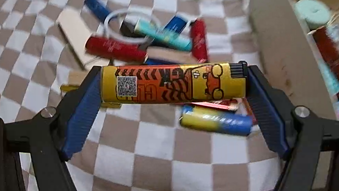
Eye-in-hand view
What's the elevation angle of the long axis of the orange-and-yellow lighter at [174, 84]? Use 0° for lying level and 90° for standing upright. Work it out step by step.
Ends: left [101, 83]; right [248, 80]
Axis, right to left (right, down, forward): (-1.00, 0.02, 0.00)
Up: (0.03, -0.40, -0.92)
Result: 2 deg

